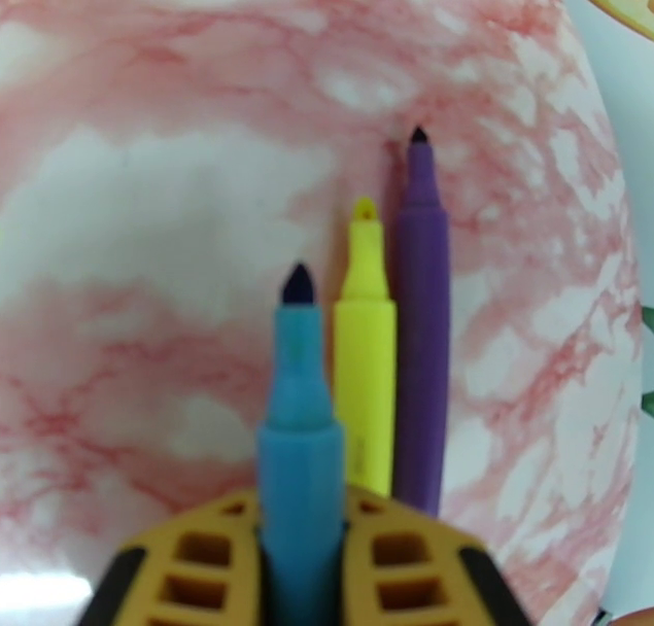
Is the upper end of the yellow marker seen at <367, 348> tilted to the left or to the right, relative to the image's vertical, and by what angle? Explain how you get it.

Ends: upper <360, 198>; lower <368, 496>
Result: left by 2 degrees

